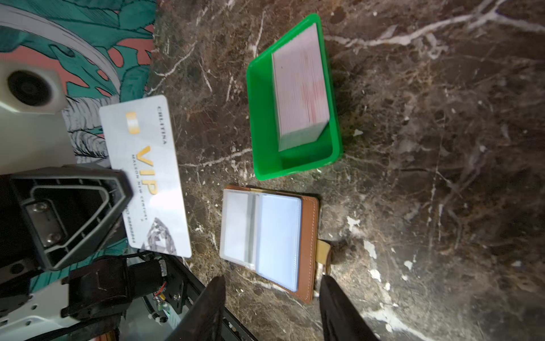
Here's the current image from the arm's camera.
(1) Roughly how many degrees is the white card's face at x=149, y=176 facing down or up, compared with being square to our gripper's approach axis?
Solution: 13 degrees up
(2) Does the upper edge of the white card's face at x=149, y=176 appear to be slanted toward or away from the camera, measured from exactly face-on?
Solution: toward the camera
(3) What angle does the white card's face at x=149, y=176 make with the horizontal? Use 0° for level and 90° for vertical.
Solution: 25 degrees
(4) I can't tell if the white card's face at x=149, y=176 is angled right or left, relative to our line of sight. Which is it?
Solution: left
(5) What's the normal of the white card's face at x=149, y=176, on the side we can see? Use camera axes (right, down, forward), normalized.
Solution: [-0.33, 0.19, -0.92]
